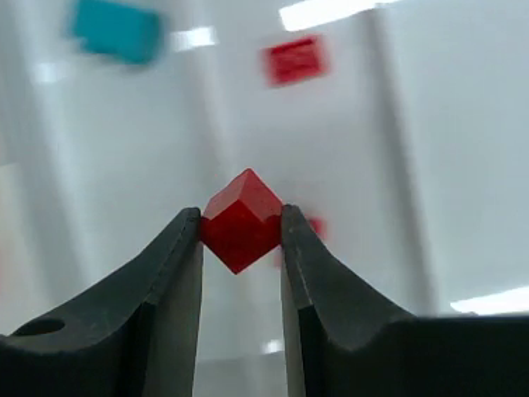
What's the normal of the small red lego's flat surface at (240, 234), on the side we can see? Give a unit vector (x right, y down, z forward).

x=-0.07, y=0.39, z=-0.92

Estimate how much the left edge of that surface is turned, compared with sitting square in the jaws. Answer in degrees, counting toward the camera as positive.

-4

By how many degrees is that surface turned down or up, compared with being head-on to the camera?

down by 27°

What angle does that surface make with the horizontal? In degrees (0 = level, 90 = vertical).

11°

